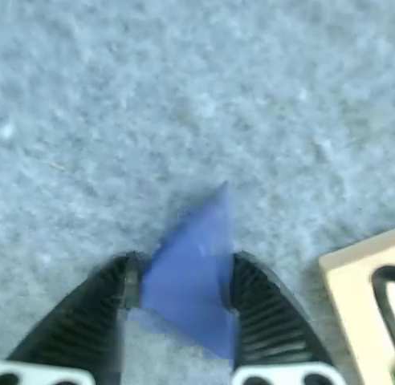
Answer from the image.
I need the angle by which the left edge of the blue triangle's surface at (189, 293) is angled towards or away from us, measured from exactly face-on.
3° away

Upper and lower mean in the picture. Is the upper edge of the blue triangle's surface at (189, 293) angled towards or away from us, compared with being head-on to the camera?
Towards

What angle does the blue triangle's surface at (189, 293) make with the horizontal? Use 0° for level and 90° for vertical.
3°

